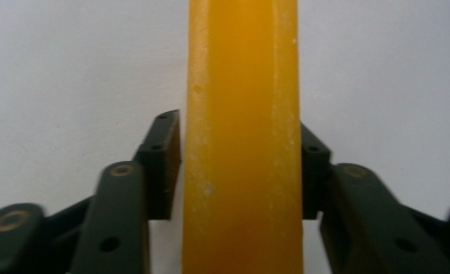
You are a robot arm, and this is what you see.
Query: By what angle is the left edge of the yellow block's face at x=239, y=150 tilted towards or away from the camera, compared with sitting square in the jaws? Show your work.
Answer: Normal (right, down, forward): x=0.07, y=-0.10, z=-0.99
Line between the fingertips: x=1.00, y=0.00, z=0.07
Result: 0 deg
